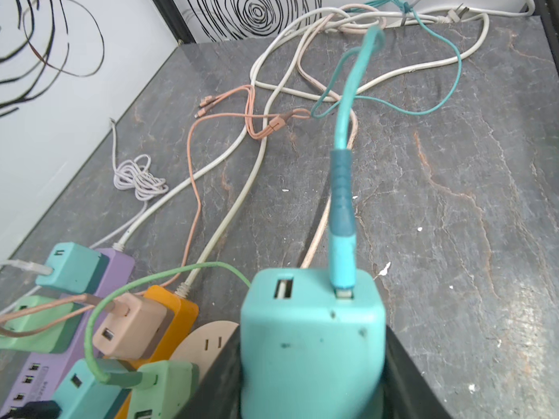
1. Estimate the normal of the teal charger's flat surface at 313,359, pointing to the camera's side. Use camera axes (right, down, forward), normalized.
x=-0.13, y=0.21, z=-0.97
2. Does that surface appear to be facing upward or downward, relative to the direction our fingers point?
Upward.
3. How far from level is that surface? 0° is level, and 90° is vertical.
43°.
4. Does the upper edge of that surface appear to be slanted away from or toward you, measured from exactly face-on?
Toward me.
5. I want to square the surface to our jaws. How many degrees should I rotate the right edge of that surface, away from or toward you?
Turn it 1° away from me.
